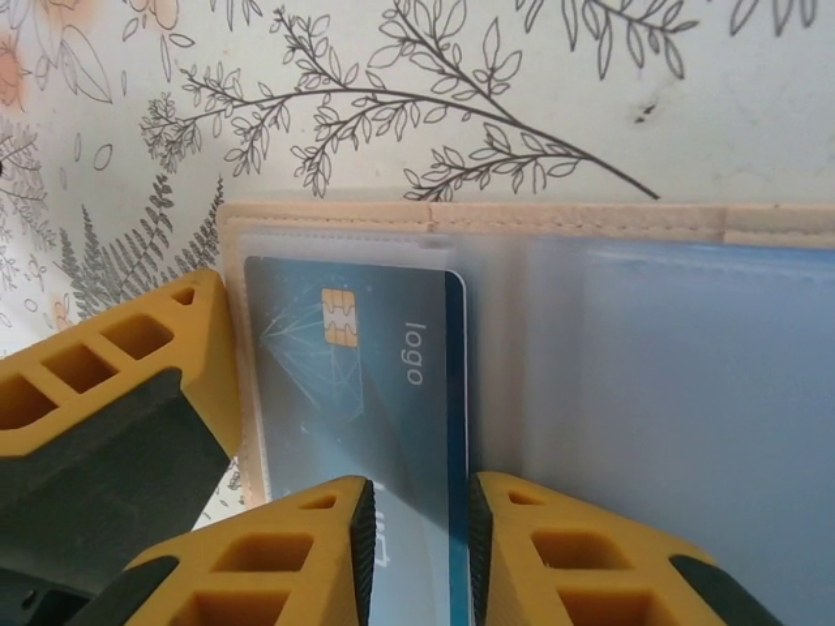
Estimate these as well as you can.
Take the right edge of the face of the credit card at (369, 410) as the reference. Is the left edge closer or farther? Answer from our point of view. Farther
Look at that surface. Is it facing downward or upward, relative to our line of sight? Downward
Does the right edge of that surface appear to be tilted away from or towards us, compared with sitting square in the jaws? Towards us
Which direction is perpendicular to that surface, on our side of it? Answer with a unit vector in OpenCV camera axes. [-0.56, 0.23, -0.79]
